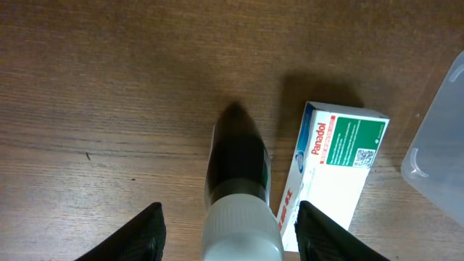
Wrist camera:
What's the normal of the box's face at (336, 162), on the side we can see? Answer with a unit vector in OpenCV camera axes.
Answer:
[0.01, 0.34, -0.94]
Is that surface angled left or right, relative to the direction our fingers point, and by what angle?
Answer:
1° right.
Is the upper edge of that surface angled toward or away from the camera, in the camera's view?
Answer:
Toward the camera.
